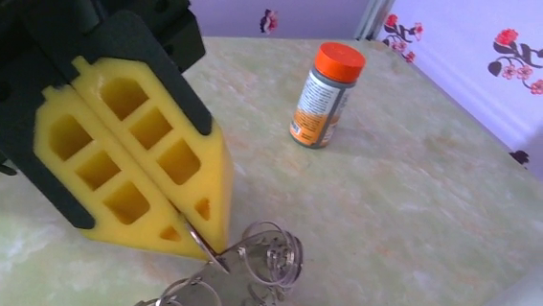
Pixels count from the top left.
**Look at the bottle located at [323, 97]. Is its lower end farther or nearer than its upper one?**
farther

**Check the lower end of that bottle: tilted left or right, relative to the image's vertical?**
left

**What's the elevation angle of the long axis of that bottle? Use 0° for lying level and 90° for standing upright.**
88°

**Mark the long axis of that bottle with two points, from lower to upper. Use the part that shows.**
[303, 145] and [344, 44]

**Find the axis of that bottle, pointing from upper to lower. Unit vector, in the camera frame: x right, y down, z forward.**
[-0.26, 0.77, 0.58]

